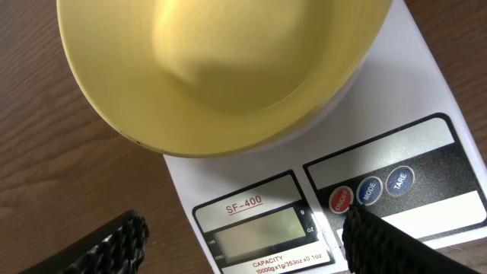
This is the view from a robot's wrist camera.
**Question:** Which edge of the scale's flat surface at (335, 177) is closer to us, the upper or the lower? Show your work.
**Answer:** Normal (right, down, forward): x=-0.29, y=0.09, z=-0.95
Result: The upper edge

